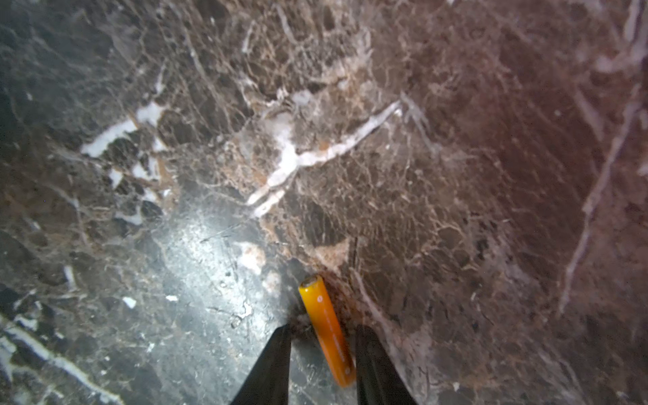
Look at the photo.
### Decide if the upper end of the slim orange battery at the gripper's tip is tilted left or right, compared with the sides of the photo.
left

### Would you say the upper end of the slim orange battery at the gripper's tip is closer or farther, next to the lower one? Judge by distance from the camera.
closer

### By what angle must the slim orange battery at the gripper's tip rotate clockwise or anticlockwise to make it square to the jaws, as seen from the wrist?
turn it 22 degrees clockwise

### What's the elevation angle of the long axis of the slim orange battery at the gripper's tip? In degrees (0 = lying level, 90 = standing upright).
1 degree

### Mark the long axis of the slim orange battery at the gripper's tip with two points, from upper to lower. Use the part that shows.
(308, 278) and (348, 384)

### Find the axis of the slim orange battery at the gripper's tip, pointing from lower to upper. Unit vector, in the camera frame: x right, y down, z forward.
[-0.36, -0.93, -0.08]

